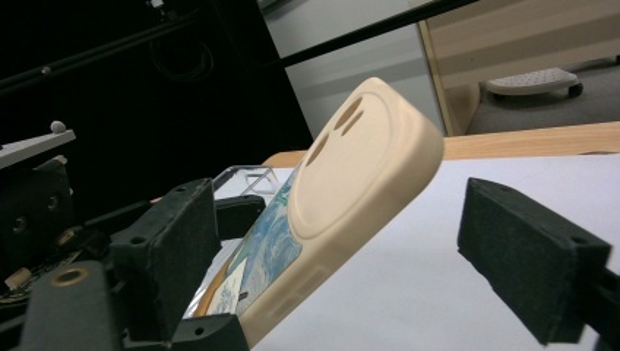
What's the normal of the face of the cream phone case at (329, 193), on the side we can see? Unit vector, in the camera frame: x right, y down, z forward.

(-0.79, -0.53, -0.31)

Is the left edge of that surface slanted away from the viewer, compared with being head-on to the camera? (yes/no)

Yes

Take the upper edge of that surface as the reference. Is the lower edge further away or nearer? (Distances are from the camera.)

Nearer

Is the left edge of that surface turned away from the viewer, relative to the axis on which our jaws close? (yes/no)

Yes

